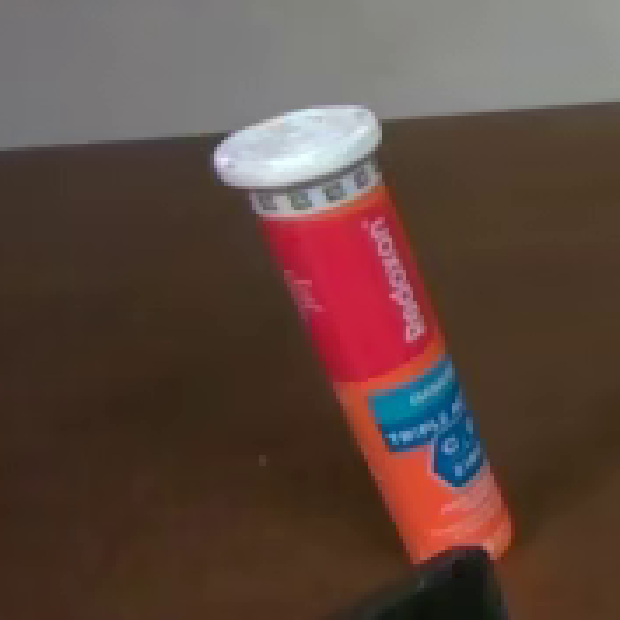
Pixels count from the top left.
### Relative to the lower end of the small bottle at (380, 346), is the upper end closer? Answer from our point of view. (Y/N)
Y

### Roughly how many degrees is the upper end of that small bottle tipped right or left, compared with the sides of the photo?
23° left

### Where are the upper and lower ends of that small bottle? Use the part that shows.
(282, 115) and (476, 568)

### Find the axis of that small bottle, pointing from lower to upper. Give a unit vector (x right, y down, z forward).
(-0.32, -0.79, -0.52)

